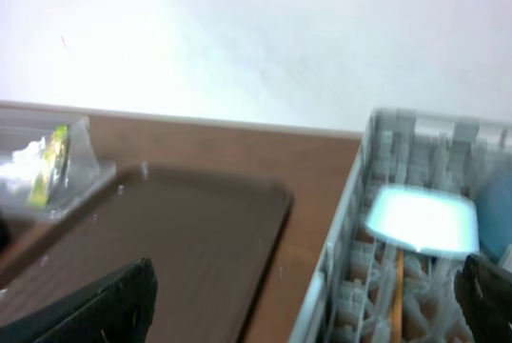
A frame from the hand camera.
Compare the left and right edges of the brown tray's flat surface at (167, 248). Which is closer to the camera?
the right edge
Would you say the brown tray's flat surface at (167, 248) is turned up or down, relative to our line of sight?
up
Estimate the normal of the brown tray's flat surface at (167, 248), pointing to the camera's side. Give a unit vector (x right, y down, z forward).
(-0.09, -0.82, -0.57)
